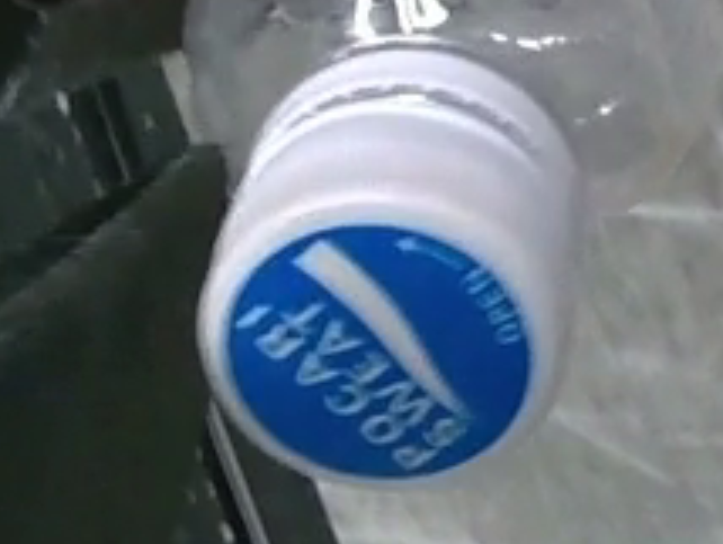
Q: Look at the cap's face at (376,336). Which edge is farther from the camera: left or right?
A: Left
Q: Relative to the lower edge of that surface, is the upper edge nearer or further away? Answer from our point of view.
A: Nearer
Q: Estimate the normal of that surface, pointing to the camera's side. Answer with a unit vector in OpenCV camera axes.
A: (-0.16, 0.53, -0.84)
